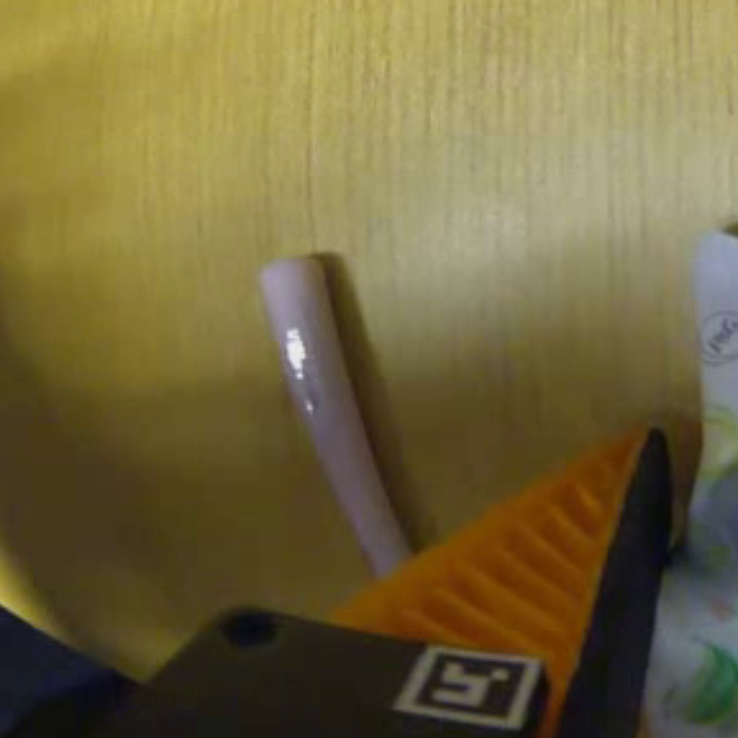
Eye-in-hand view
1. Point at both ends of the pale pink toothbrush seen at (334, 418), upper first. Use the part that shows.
(287, 258) and (399, 573)
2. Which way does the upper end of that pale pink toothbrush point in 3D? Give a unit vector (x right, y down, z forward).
(-0.24, -0.96, -0.14)
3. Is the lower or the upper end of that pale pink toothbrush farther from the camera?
the lower end
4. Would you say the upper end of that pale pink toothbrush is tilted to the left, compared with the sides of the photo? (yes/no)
yes
